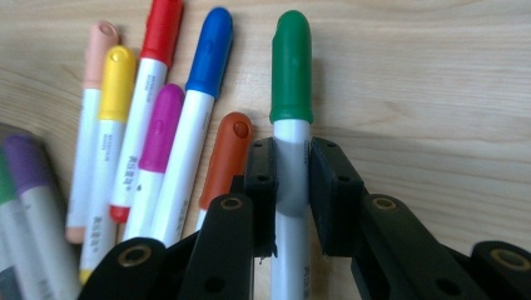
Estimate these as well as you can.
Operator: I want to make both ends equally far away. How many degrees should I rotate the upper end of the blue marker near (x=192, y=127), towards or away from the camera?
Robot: turn it towards the camera by 5 degrees
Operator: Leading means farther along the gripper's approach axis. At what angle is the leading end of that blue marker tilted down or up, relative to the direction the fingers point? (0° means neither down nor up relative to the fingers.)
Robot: up by 68 degrees
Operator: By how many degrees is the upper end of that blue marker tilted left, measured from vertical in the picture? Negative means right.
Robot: -15
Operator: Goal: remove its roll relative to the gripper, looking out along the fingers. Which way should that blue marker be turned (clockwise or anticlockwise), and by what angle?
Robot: turn it anticlockwise by 14 degrees
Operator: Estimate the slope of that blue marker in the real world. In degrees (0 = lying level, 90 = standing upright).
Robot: 0 degrees
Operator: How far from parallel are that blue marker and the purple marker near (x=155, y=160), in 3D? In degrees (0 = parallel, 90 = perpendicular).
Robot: 1 degree
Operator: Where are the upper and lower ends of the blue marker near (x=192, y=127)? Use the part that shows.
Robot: (x=223, y=8) and (x=162, y=245)
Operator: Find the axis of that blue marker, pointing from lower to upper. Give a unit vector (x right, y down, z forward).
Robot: x=0.23, y=-0.97, z=0.06
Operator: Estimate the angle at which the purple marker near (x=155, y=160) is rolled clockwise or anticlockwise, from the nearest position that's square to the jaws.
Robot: clockwise by 13 degrees
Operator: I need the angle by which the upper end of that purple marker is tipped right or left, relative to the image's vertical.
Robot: right by 14 degrees
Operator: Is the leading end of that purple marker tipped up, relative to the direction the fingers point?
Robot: yep
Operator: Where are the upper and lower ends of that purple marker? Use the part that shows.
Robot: (x=173, y=84) and (x=135, y=240)
